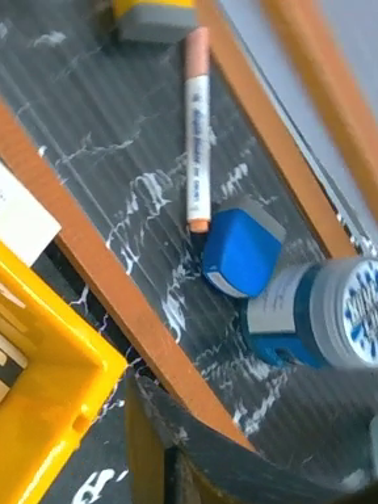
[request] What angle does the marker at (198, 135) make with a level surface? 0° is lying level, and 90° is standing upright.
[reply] 0°
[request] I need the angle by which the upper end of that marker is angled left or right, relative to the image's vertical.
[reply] 1° left
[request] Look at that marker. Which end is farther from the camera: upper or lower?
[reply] the upper end
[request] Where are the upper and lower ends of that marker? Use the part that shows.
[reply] (197, 28) and (199, 233)
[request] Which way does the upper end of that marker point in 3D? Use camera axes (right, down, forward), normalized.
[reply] x=-0.02, y=-0.99, z=0.14
